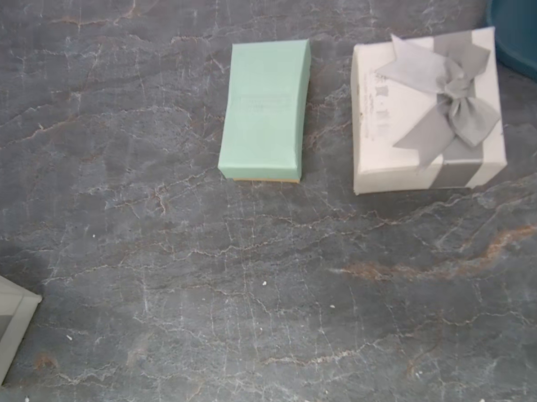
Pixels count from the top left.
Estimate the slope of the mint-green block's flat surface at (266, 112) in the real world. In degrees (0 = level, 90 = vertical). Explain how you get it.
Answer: Normal (right, down, forward): x=-0.25, y=-0.32, z=-0.92
Up: x=-0.21, y=-0.33, z=-0.92
Result: 2 degrees
